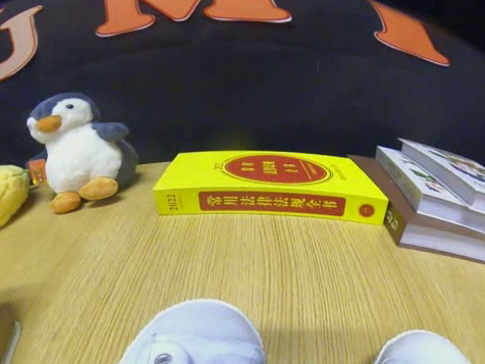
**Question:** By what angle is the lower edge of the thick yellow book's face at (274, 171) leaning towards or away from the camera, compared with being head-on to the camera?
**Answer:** Towards by 70°.

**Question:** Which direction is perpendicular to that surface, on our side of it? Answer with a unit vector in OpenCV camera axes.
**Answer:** (-0.03, -0.93, -0.38)

